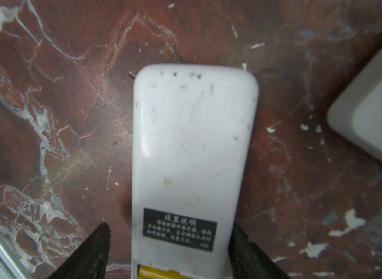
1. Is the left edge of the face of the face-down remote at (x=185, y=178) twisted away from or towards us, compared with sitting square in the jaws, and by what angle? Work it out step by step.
Normal (right, down, forward): (-0.01, 0.21, -0.98)
Line between the fingertips: (0.99, 0.00, 0.17)
Result: away from us by 10 degrees
